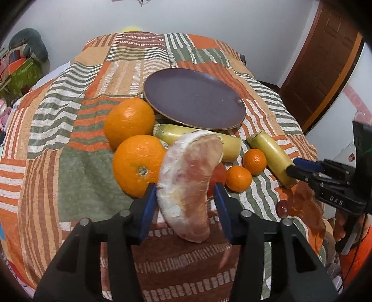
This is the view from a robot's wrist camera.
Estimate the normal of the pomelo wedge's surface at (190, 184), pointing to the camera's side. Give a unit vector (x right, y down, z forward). [0.42, 0.05, -0.90]
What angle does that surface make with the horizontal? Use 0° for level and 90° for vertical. 37 degrees
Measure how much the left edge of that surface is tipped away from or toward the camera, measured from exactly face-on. toward by 28 degrees
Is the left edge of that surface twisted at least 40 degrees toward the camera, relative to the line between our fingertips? no
